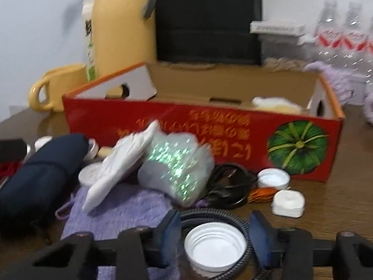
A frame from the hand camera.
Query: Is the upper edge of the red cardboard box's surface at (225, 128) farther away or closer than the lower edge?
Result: closer
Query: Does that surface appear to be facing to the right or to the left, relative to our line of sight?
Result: left
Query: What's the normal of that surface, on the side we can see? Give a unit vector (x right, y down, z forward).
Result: [-0.35, 0.45, -0.82]
